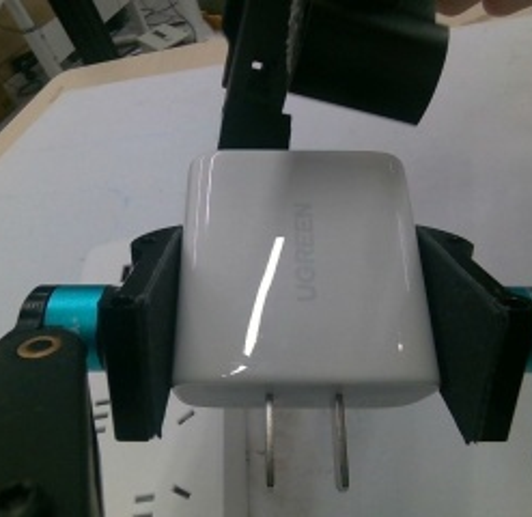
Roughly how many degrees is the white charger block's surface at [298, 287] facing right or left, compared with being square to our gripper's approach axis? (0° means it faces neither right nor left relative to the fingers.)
2 degrees left

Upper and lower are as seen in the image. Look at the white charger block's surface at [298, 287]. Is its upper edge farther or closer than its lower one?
Farther

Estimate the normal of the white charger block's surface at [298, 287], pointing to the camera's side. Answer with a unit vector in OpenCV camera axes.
x=0.00, y=-0.45, z=-0.90

